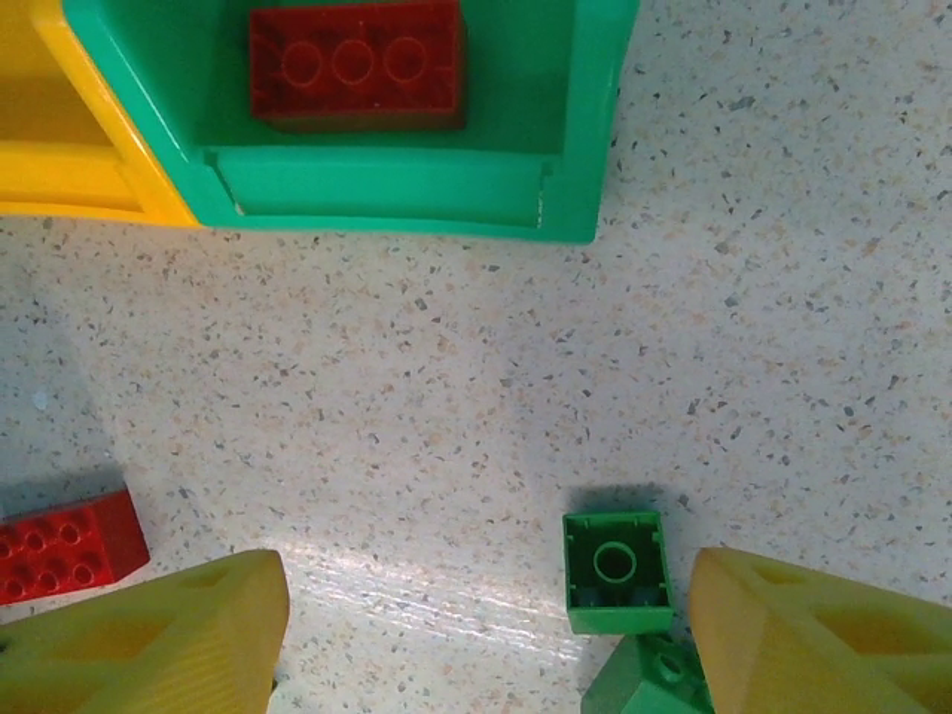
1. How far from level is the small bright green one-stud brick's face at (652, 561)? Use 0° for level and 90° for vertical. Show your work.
Normal (right, down, forward): x=-0.20, y=-0.61, z=-0.77
Up: x=-0.17, y=0.11, z=-0.98
Result: 44°
